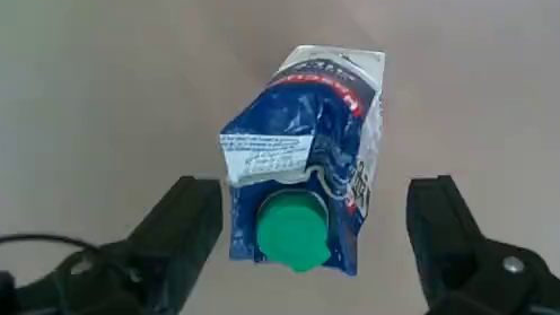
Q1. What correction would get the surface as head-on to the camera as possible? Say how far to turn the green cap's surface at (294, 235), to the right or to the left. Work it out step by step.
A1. Normal (right, down, forward): (-0.11, 0.47, -0.88)
Result: turn it to the right by 6 degrees

